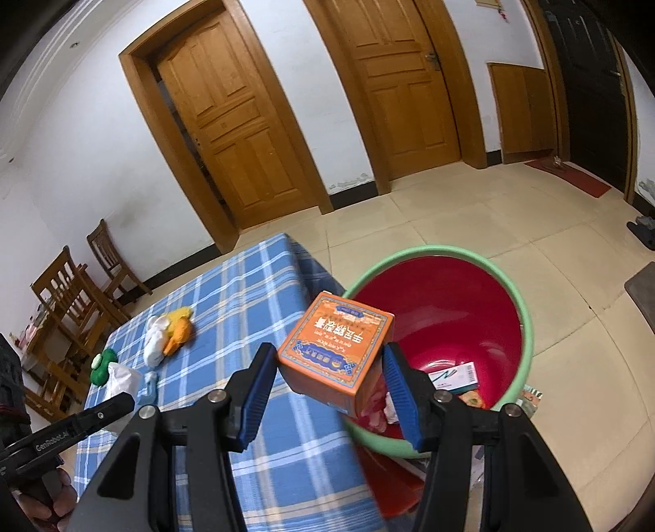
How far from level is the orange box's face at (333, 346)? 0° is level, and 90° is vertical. 17 degrees.
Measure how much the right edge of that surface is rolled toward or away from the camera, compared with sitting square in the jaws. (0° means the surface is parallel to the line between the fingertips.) Toward by 5 degrees.
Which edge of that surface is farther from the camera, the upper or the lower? Upper.
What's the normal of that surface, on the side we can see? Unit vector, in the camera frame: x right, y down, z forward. x=-0.09, y=-0.72, z=-0.69
